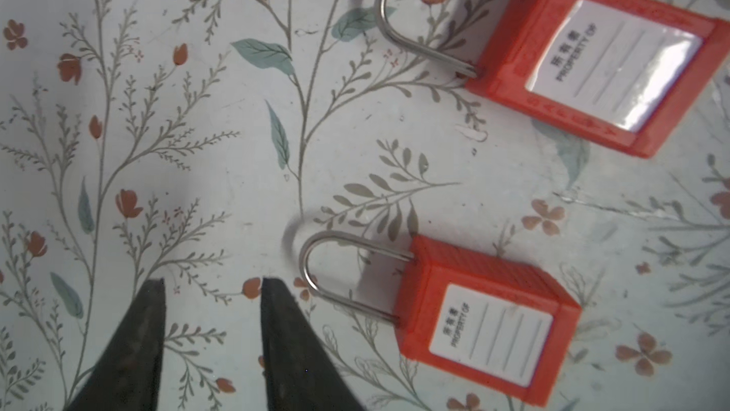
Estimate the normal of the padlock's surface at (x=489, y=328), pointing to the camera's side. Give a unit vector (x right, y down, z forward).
[0.08, 0.40, -0.91]
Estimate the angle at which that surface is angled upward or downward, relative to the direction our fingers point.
up by 17°
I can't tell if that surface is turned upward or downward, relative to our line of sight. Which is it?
down
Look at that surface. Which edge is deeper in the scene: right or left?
right
